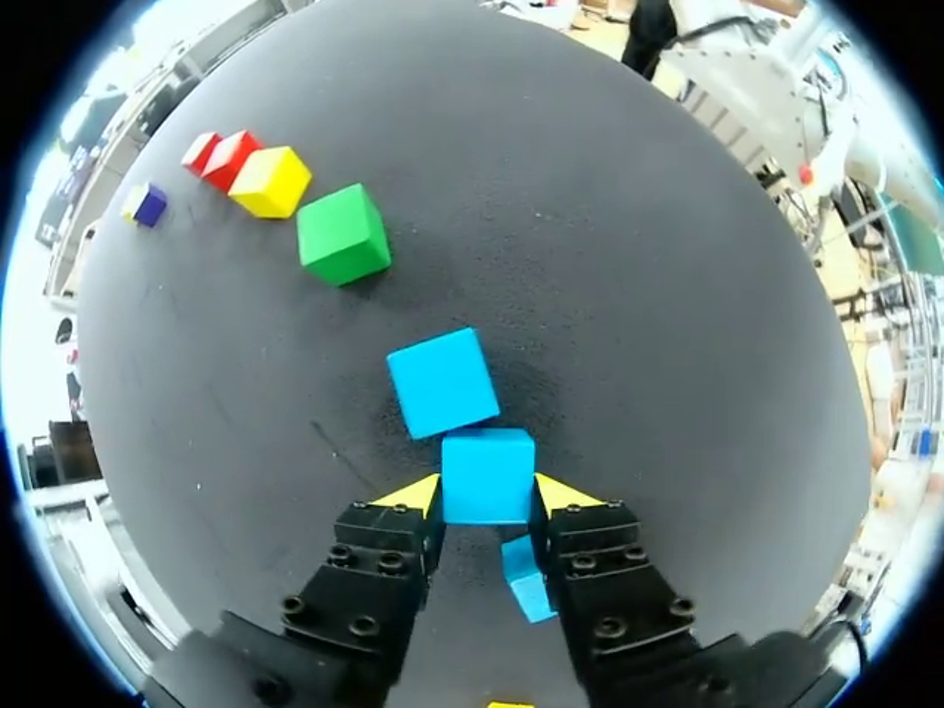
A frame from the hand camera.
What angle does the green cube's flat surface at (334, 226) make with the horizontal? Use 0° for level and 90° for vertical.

1°

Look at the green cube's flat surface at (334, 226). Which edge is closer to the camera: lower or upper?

Lower

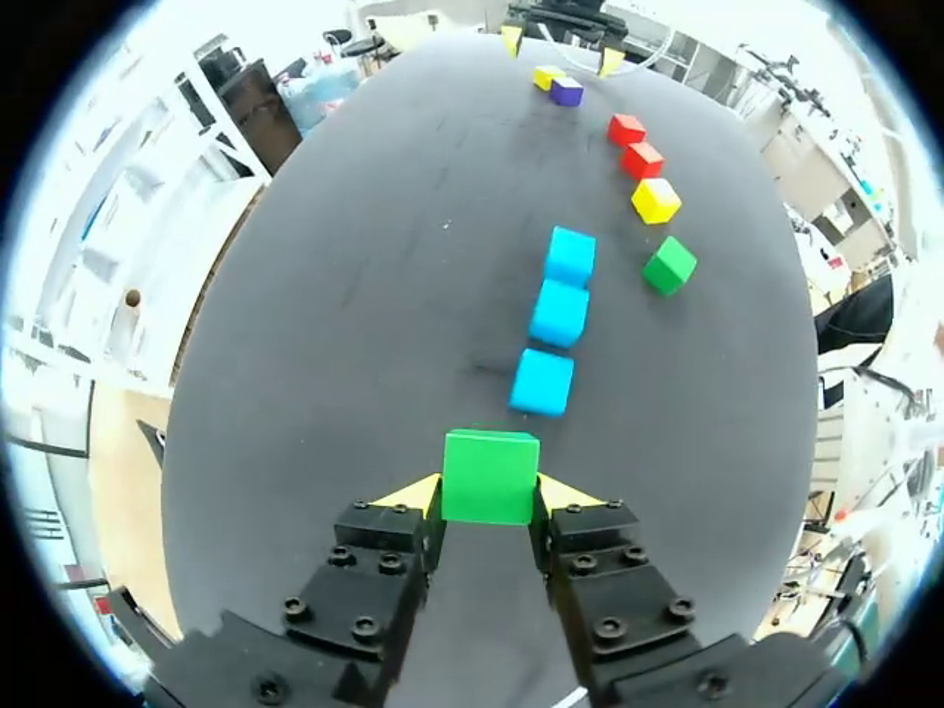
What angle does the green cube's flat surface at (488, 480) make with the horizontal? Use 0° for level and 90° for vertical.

3°

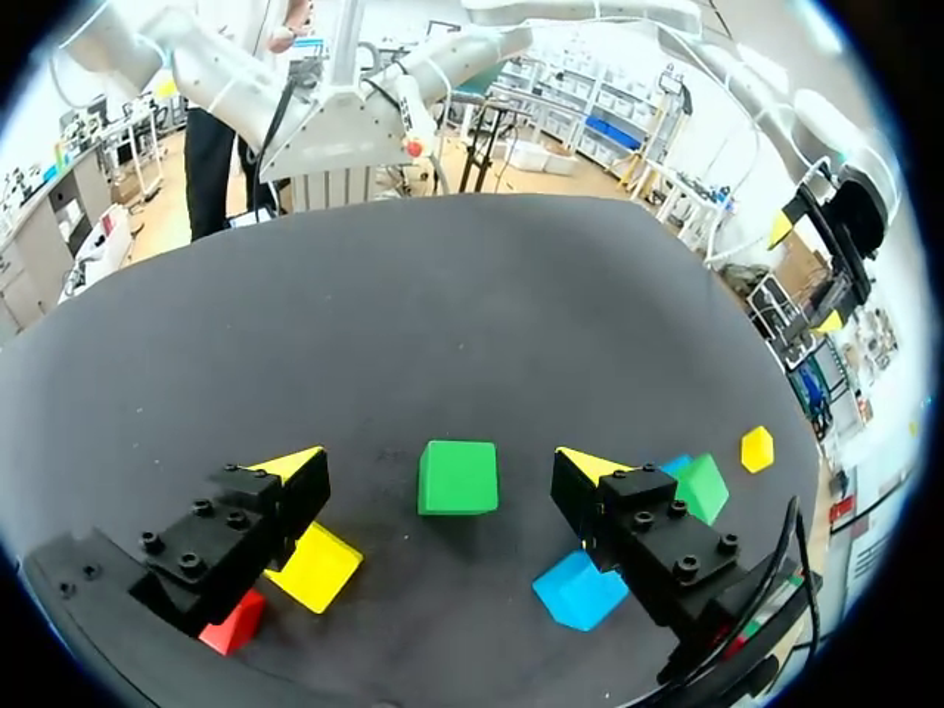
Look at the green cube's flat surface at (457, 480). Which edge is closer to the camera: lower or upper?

Lower

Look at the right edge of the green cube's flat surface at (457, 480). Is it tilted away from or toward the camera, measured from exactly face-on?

Away

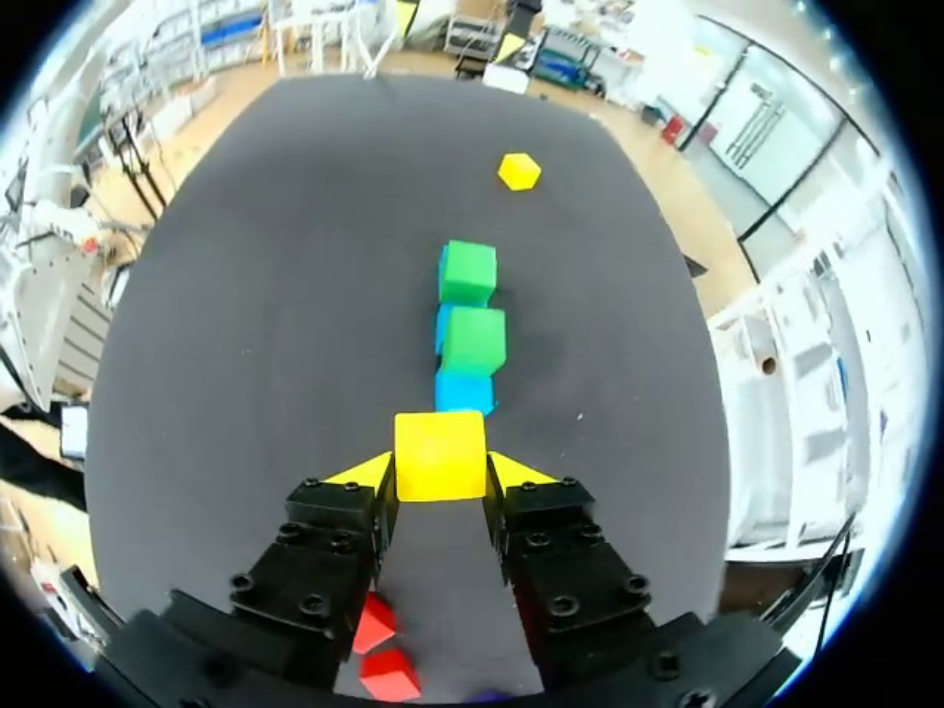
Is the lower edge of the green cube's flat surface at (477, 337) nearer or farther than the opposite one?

Nearer

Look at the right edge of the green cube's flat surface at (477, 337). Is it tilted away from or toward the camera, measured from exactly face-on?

Away

